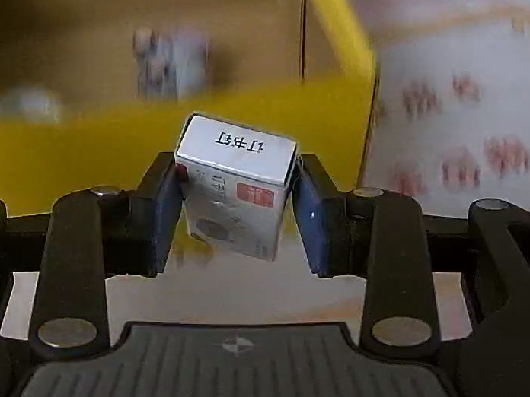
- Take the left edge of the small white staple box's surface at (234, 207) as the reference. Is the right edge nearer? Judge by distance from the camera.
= Yes
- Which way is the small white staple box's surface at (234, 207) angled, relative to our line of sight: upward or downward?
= Down
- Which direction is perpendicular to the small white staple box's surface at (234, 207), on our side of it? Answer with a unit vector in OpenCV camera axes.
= x=-0.28, y=0.77, z=-0.57
